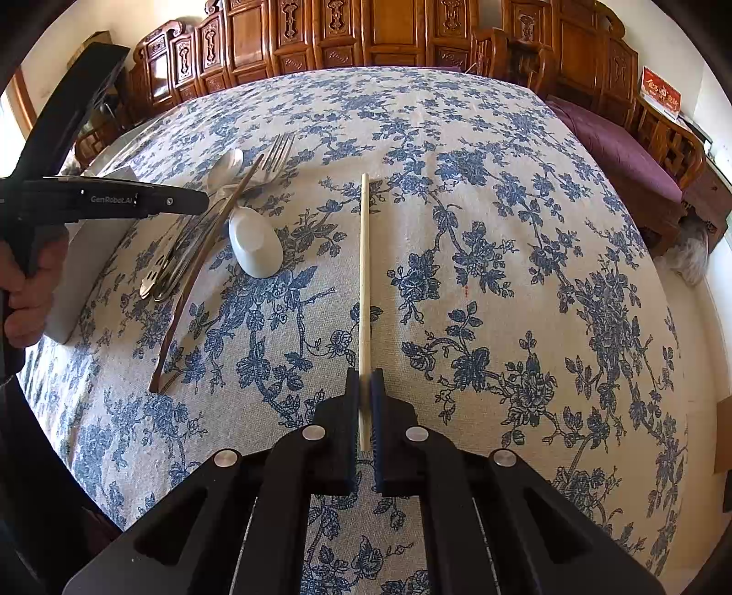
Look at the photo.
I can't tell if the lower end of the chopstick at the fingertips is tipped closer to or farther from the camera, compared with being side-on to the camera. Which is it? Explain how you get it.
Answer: Ends: lower (364,451); upper (364,173)
Axis, upper to lower (right, down, forward): [0.00, 0.85, -0.53]
Result: closer to the camera
